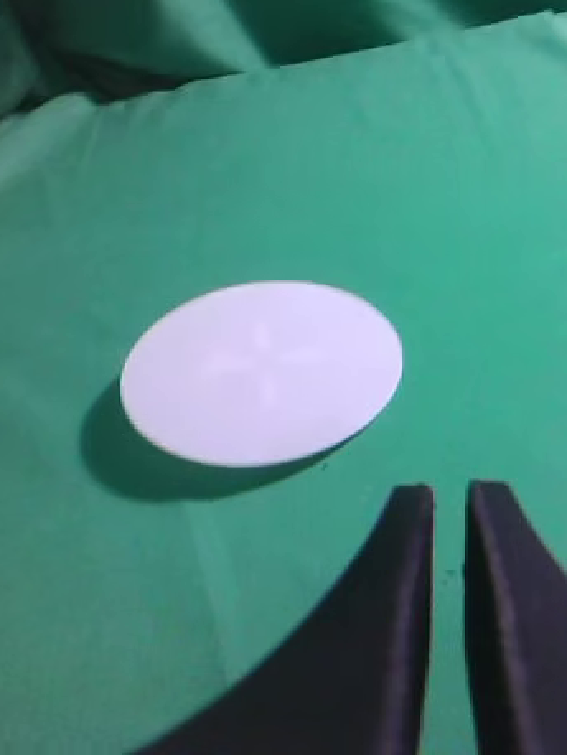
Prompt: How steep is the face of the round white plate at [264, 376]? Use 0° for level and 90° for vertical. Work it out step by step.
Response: Normal (right, down, forward): x=-0.15, y=-0.73, z=-0.66
Up: x=-0.25, y=-0.74, z=-0.62
Result: 6°.

